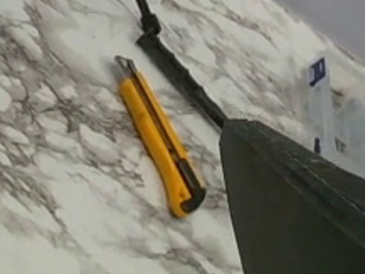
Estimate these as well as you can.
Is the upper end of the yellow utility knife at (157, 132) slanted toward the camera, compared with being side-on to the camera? No.
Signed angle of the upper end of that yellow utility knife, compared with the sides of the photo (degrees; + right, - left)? -27
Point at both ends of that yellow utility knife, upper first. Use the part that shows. (118, 56) and (196, 211)
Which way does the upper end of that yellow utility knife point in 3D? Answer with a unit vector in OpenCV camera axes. (-0.44, -0.87, 0.22)
